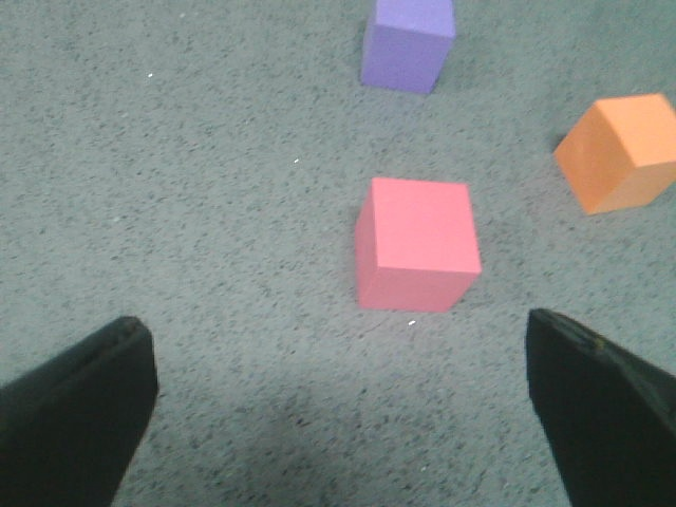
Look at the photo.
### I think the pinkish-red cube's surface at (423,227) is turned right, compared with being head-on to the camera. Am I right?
yes

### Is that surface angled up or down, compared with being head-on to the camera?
up

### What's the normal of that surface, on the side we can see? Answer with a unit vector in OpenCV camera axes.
x=0.14, y=-0.46, z=-0.88

